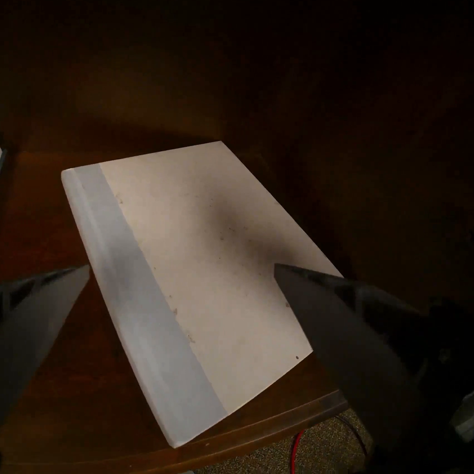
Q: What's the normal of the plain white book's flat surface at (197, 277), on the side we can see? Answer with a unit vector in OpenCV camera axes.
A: (0.33, -0.56, -0.76)
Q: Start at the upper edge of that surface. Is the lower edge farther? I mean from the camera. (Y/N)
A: N
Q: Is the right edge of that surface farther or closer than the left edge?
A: farther
